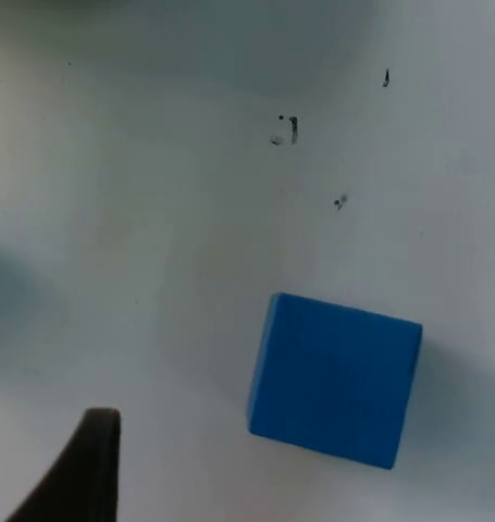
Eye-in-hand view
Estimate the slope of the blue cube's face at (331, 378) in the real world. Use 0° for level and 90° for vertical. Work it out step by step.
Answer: Normal (right, down, forward): (-0.01, -0.10, -0.99)
Up: (0.01, -0.10, -1.00)
Result: 1°
